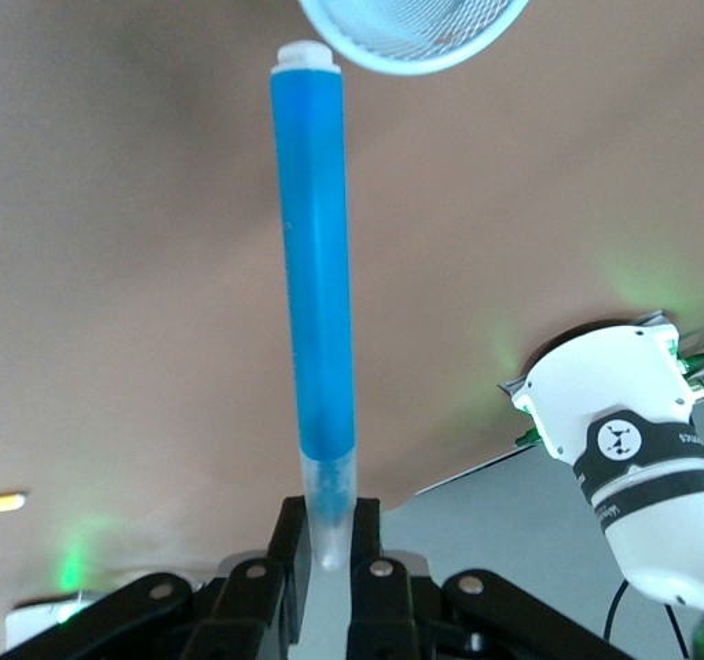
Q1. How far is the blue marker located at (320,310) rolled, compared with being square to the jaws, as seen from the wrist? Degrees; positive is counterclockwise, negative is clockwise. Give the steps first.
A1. Ends: lower (337,568); upper (304,41)
Axis, upper to lower (right, down, forward): x=0.03, y=0.91, z=0.41
Fingers: x=0.02, y=-0.11, z=0.99
Result: 1

